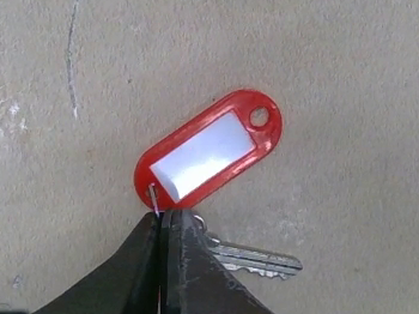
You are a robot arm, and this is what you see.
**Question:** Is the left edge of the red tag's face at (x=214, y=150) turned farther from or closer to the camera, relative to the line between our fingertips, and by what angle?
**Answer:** 8° closer to the camera

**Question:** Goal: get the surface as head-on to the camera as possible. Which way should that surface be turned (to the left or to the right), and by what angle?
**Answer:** Turn it 10° to the left

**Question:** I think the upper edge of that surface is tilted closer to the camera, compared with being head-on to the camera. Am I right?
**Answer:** Yes

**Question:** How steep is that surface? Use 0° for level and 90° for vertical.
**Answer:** 1°

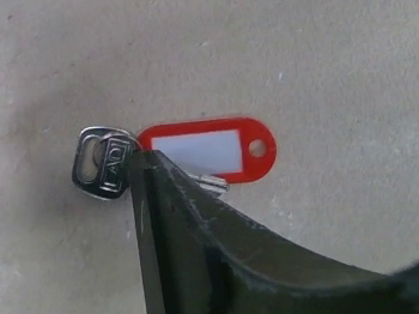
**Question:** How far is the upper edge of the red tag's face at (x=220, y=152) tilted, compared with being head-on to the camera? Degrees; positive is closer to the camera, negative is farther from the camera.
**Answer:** 15

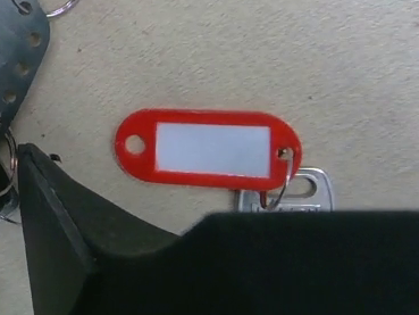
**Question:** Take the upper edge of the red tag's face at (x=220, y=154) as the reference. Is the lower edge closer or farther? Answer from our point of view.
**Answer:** Farther

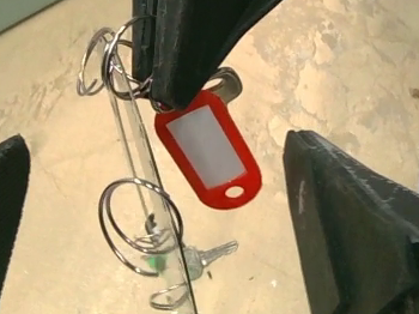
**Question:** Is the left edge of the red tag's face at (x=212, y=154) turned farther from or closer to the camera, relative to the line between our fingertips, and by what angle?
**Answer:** 4° closer to the camera

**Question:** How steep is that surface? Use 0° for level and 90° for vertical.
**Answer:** 64°

